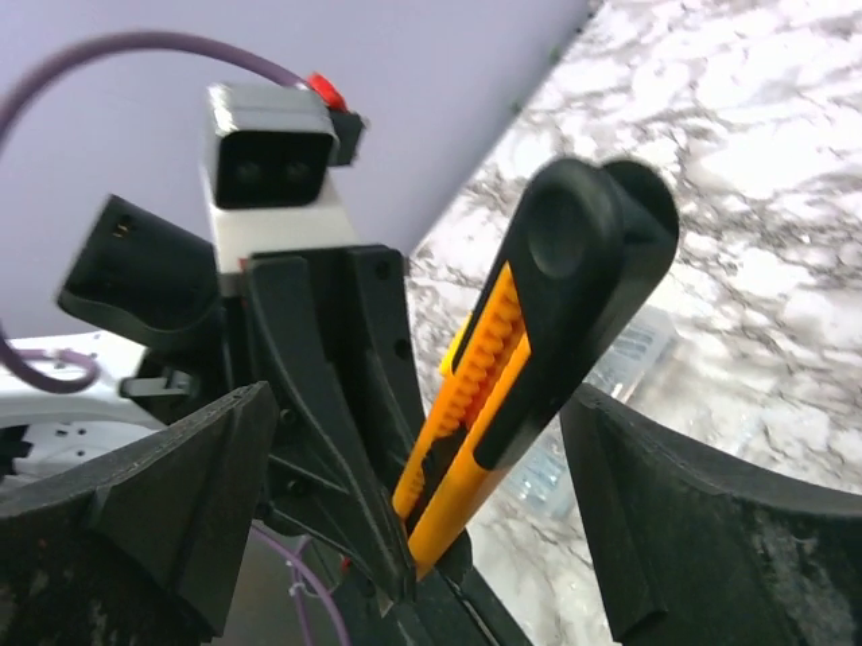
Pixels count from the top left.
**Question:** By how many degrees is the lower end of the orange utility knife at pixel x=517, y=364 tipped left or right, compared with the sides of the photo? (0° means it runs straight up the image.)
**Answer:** Left by 30 degrees.

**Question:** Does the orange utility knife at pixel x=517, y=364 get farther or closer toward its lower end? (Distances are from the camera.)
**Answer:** Farther.

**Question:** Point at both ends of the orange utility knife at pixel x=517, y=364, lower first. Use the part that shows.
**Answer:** x=399, y=563 and x=635, y=162

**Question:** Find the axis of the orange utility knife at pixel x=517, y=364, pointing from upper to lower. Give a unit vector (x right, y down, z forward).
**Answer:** [-0.24, 0.66, 0.71]

